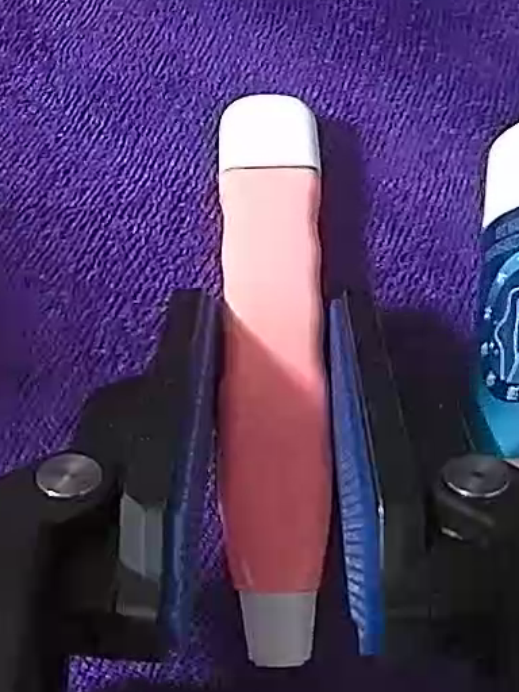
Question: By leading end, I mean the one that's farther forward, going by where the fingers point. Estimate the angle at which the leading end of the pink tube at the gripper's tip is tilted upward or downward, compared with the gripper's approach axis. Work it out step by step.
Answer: Ends: upper (273, 95); lower (278, 667)
Axis, lower to upper (right, down, forward): [0.00, -0.98, 0.19]
Fingers: [0.01, -0.52, 0.85]
Result: Up by 47 degrees.

